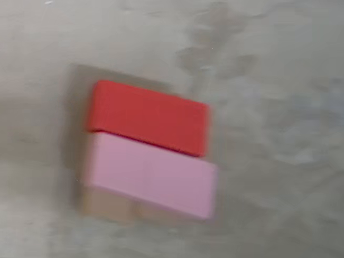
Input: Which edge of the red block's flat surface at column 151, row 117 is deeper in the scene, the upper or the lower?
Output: the upper edge
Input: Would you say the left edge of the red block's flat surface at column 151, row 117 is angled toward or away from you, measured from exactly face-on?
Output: toward me
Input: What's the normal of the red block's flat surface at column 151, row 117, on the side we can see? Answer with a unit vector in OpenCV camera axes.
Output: (0.48, -0.23, -0.85)
